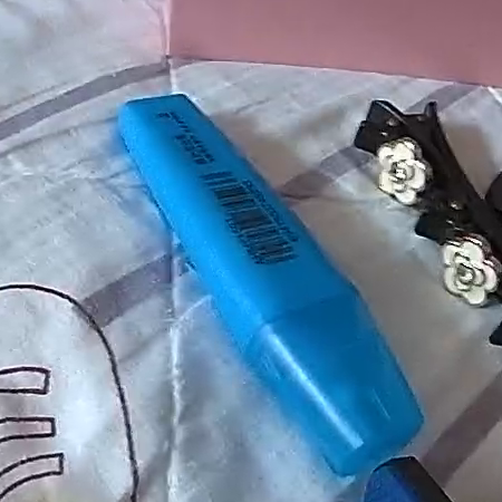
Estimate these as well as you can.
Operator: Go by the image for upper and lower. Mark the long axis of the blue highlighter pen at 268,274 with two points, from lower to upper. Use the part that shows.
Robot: 390,457 and 135,96
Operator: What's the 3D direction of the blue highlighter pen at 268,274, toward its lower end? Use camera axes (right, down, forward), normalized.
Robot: x=0.50, y=0.68, z=-0.53
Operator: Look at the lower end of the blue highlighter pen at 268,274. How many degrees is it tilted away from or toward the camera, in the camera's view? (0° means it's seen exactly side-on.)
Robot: toward the camera by 34 degrees
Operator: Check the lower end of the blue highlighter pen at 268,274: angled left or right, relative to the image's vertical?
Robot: right
